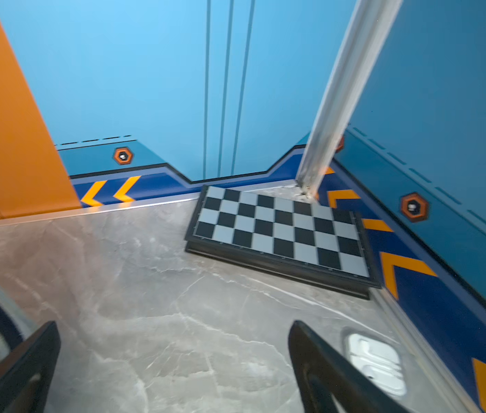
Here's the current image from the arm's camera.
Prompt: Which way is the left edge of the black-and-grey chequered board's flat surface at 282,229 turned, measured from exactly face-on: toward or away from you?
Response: toward

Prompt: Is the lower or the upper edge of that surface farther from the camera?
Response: upper

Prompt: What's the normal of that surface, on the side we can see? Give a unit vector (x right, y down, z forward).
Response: (0.13, -0.71, -0.69)

